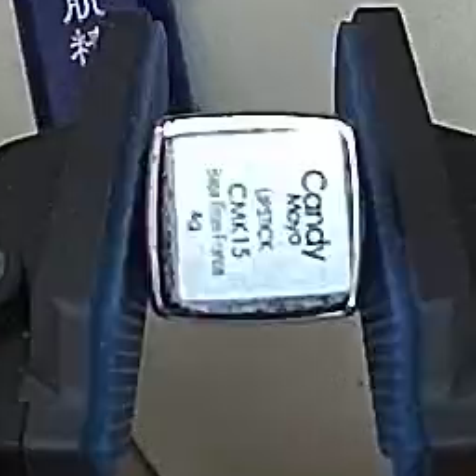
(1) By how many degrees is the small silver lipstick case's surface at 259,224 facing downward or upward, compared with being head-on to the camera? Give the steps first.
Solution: Normal (right, down, forward): x=0.01, y=0.05, z=-1.00
Result: 2 degrees down
